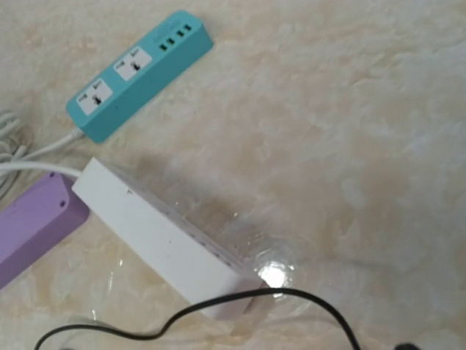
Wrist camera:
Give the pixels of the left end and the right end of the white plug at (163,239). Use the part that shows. (82,170) and (246,305)
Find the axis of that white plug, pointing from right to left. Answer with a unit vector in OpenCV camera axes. x=-0.75, y=-0.46, z=0.47
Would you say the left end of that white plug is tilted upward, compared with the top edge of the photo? yes
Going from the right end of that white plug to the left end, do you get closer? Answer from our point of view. no
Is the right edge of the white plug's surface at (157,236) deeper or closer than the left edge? closer
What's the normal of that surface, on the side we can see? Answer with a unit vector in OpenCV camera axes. x=-0.34, y=-0.37, z=-0.87
